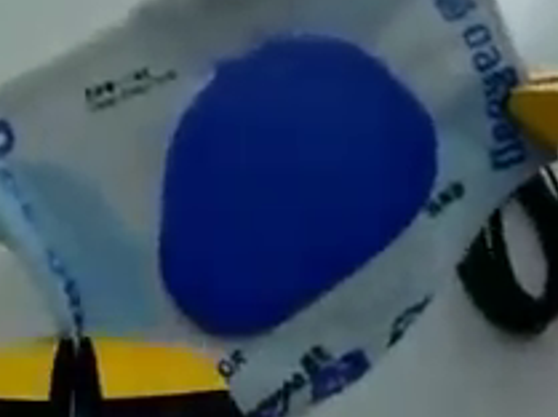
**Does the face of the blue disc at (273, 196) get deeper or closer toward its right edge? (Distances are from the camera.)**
deeper

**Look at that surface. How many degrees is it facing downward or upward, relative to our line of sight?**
2 deg up

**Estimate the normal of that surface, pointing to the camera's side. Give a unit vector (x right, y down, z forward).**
(0.60, -0.02, -0.80)

